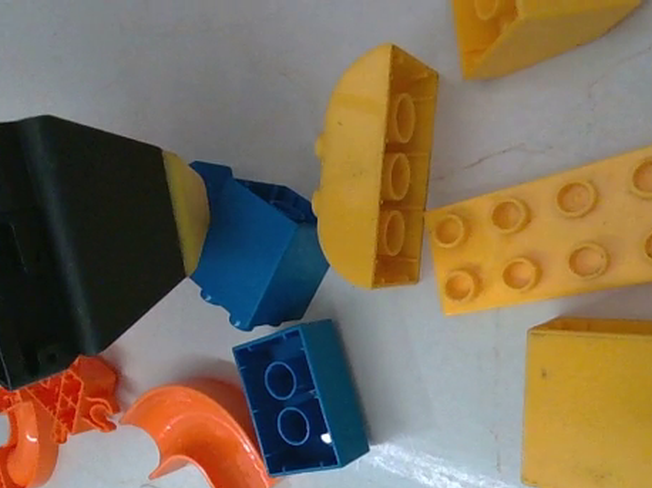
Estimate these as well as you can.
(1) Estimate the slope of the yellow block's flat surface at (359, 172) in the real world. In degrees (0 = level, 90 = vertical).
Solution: 1°
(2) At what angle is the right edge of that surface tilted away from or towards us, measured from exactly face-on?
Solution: Towards by 28°
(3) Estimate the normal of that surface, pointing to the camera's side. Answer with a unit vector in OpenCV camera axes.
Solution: [-0.52, -0.01, -0.85]
